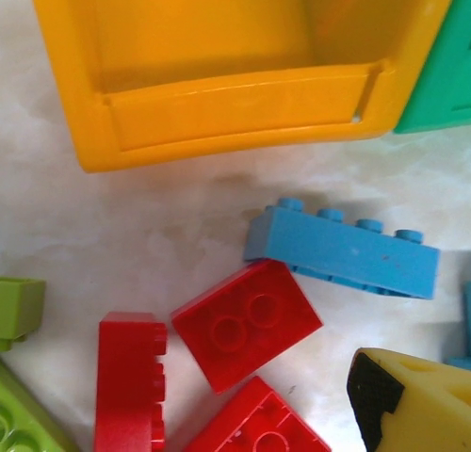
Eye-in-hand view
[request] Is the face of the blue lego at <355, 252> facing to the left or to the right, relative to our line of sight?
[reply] Right
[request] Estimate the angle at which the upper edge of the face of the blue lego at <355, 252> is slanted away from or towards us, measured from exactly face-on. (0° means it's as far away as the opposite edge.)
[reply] 3° away
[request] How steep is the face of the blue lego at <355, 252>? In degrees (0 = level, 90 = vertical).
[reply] 0°
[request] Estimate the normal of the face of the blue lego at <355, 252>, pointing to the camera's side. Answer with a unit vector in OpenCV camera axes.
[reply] (0.23, -0.11, -0.97)
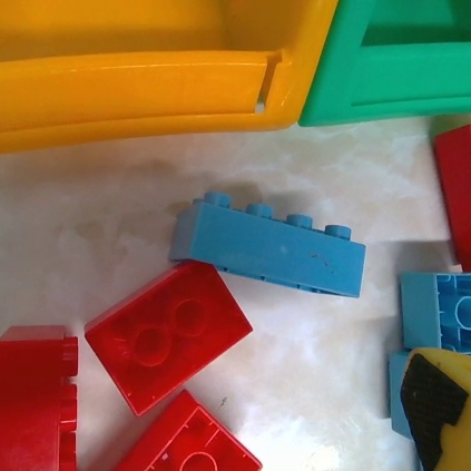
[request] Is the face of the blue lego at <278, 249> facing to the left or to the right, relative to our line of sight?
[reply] Right
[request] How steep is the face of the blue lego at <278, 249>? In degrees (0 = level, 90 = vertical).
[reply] 0°
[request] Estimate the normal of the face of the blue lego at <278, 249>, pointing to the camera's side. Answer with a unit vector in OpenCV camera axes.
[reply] (0.35, -0.05, -0.94)
